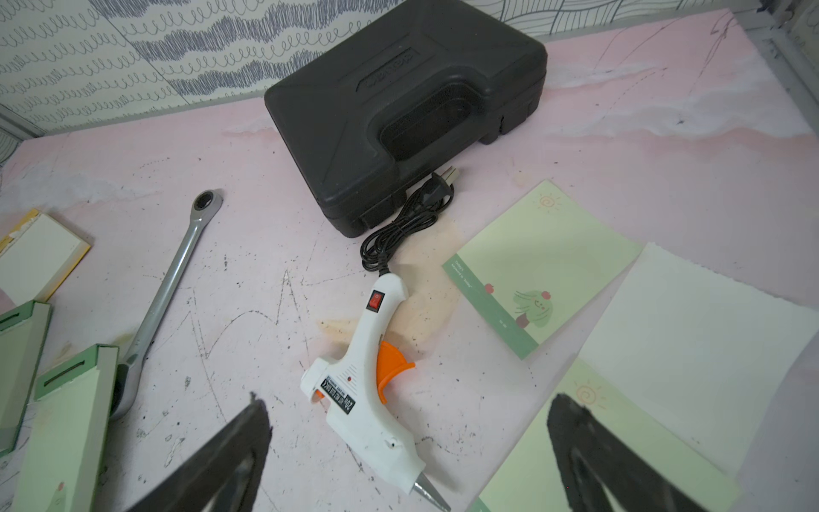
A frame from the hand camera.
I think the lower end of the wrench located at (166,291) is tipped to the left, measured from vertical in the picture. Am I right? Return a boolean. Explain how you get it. Ends: lower (106,420); upper (213,190)
Result: true
